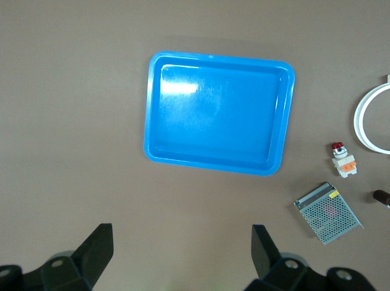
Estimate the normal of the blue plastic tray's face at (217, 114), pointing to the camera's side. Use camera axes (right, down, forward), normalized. (-0.10, 0.16, -0.98)
